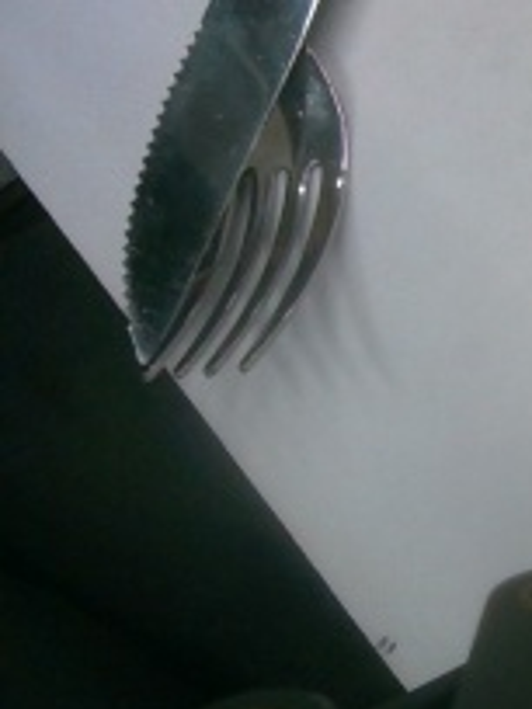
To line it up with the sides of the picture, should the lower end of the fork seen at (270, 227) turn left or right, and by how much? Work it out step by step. Ends: lower (204, 389); upper (337, 66)
Result: Turn it right by 22°
